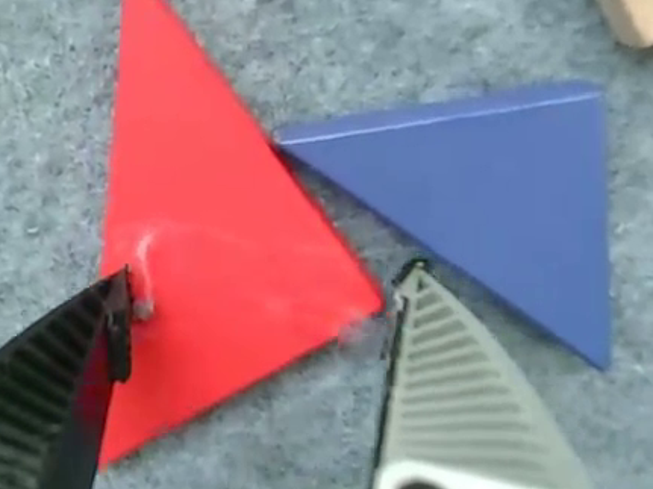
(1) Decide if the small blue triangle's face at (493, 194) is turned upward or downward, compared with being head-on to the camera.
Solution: Down
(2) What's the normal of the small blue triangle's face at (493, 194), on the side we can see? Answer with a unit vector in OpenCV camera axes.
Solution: x=0.07, y=0.38, z=-0.92
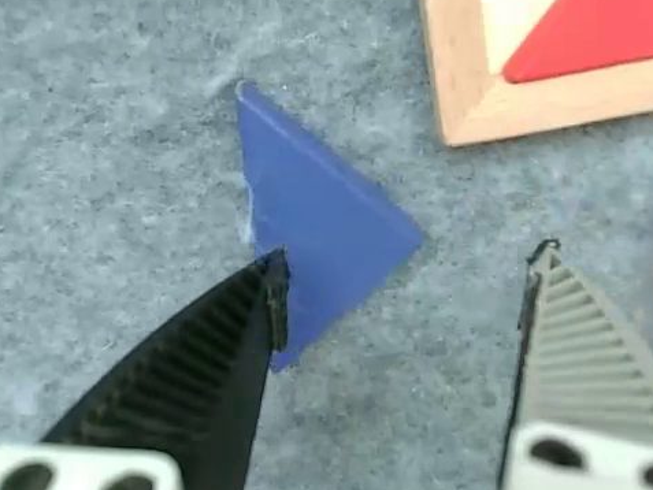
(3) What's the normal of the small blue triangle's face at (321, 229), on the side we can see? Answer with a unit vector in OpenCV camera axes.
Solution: x=-0.11, y=0.51, z=-0.85
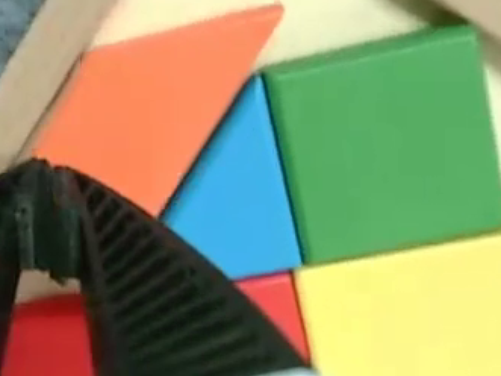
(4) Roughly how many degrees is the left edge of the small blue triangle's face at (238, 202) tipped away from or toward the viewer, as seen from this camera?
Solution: 6 degrees toward
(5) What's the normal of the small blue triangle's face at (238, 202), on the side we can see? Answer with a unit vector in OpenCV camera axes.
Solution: x=0.12, y=0.30, z=-0.94
